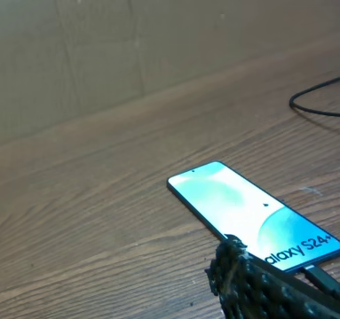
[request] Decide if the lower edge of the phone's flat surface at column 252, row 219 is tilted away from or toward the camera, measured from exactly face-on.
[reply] toward
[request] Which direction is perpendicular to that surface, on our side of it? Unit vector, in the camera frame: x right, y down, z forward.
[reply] x=-0.10, y=-0.82, z=-0.56
